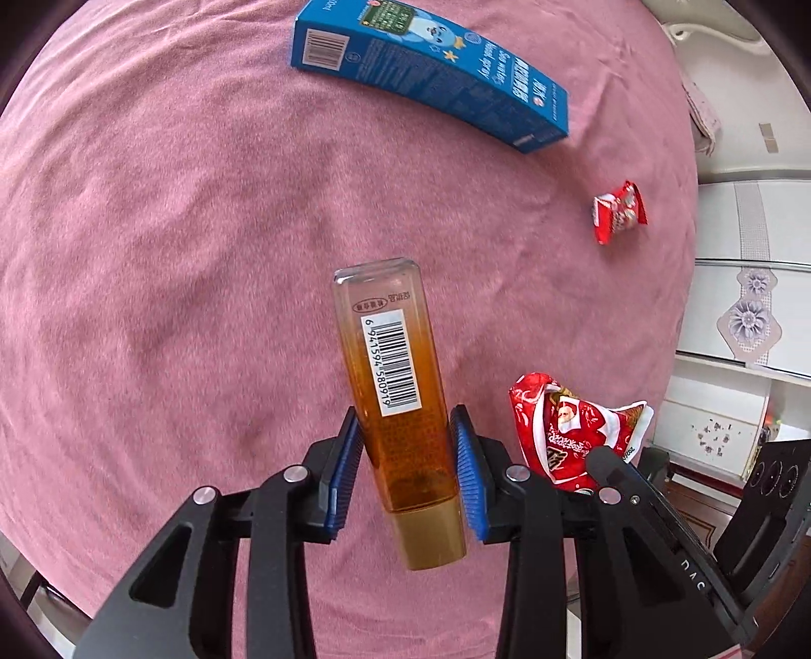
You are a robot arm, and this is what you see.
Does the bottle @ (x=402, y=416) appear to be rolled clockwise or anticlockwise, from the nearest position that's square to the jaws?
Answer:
anticlockwise
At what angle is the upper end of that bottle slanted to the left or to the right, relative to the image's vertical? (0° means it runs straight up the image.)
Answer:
13° to the left
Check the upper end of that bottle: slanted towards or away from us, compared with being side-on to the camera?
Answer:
towards us
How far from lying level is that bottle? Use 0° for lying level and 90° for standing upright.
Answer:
3°
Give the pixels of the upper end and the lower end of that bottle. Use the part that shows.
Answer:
(x=370, y=262) and (x=438, y=566)
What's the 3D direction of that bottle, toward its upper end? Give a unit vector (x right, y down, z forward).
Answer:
x=-0.20, y=-0.98, z=-0.09
